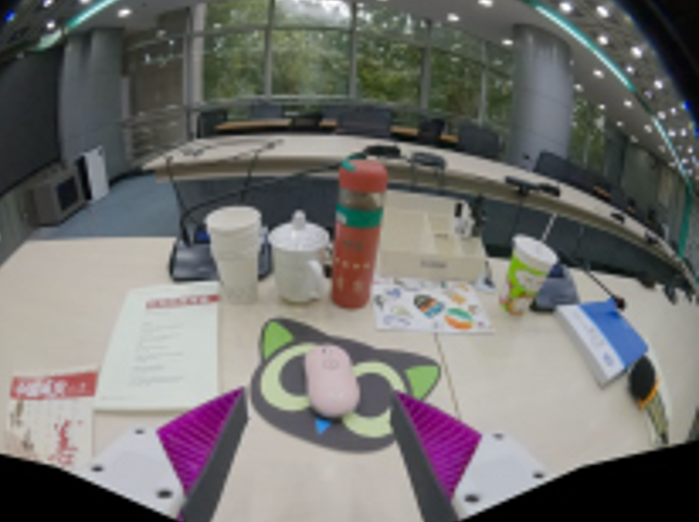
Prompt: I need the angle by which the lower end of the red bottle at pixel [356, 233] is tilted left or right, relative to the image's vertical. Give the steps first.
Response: Ends: lower [349, 307]; upper [363, 160]
Result: 6° left.

